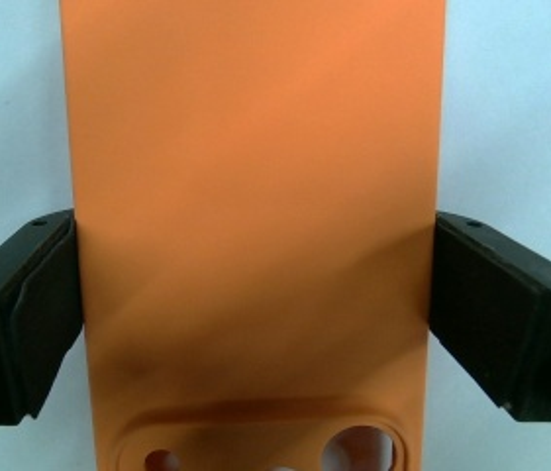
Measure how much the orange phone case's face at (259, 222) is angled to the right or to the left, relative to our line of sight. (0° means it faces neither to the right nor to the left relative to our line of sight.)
right by 5°
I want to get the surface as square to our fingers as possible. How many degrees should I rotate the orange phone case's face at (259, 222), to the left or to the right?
0°
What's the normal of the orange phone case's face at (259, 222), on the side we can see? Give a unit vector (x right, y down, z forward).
[0.12, 0.16, -0.98]
